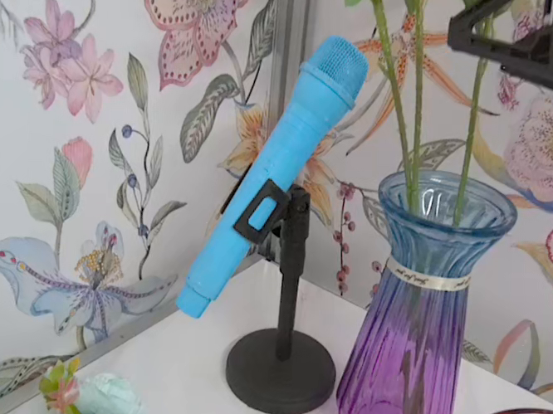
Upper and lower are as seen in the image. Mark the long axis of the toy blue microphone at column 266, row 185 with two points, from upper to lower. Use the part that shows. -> column 354, row 46 and column 185, row 313
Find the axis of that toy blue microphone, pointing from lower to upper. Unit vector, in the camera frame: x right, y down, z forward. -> x=0.57, y=-0.82, z=-0.07
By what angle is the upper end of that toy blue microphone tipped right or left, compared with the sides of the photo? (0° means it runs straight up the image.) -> 32° right
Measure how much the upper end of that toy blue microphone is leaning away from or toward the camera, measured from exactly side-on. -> 3° toward
